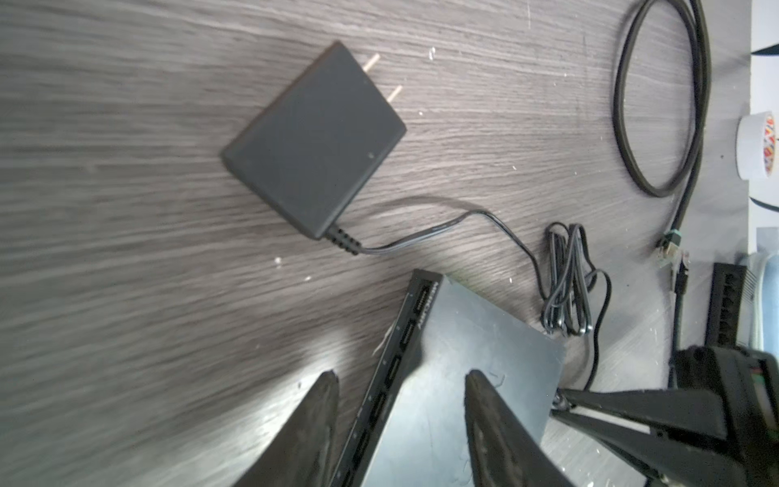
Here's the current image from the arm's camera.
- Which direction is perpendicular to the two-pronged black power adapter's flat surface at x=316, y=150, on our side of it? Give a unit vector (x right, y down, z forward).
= (0.48, 0.08, -0.87)
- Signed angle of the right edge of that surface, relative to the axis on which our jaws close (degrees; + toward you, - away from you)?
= -30
